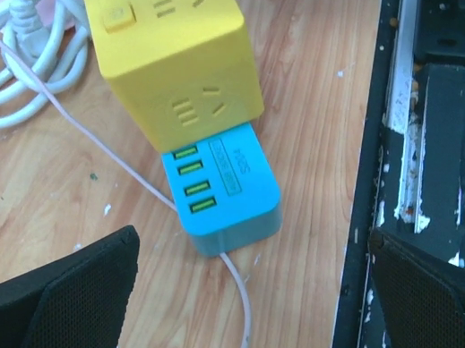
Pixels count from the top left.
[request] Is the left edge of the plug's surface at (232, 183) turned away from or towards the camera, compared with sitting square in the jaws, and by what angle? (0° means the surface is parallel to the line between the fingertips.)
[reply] away by 5 degrees
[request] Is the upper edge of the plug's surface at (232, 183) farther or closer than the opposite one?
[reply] farther
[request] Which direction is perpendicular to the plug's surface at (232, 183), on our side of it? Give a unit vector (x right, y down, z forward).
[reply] (-0.14, -0.45, -0.88)
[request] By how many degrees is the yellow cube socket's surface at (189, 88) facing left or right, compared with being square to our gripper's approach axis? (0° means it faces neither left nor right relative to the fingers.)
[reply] right by 21 degrees
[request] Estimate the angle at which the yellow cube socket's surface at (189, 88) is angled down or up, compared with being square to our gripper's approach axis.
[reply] down by 11 degrees
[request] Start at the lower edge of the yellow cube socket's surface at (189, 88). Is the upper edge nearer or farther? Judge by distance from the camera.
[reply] nearer
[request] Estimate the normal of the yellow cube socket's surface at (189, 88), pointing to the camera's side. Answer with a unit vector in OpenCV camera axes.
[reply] (0.31, 0.81, -0.51)
